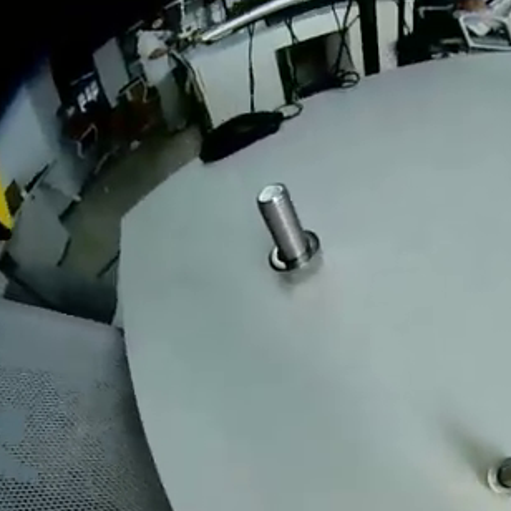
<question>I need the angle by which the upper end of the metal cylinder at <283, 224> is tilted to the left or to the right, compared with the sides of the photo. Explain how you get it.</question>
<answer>Ends: upper <268, 186>; lower <300, 263>
Result: To the left by 23 degrees</answer>
